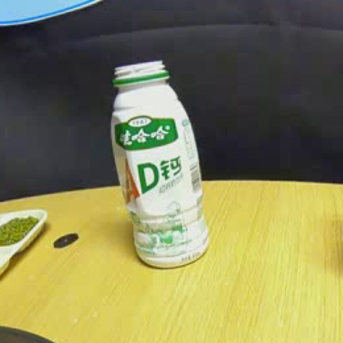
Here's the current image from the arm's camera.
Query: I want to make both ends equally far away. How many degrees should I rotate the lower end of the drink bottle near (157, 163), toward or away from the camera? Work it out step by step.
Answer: Ends: lower (177, 267); upper (138, 63)
Axis, upper to lower (right, down, forward): [0.15, 0.96, 0.22]
Result: turn it toward the camera by 12°
